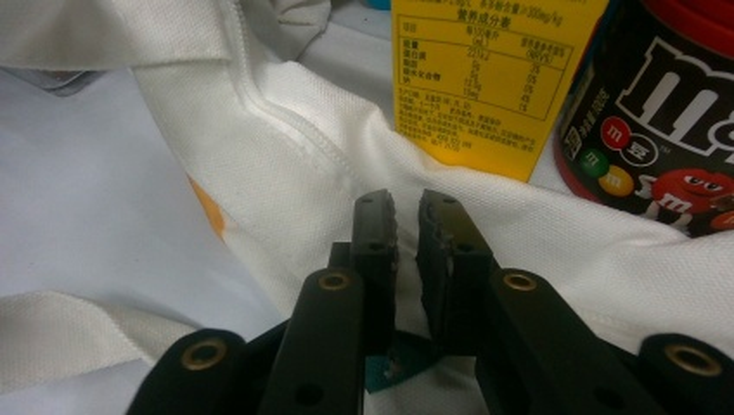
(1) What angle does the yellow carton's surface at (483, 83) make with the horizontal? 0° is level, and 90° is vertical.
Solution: 84°
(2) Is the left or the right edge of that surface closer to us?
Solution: right
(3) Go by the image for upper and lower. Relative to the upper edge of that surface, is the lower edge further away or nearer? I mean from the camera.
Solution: further away
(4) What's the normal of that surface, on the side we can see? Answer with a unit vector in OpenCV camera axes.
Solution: x=-0.43, y=0.72, z=-0.55
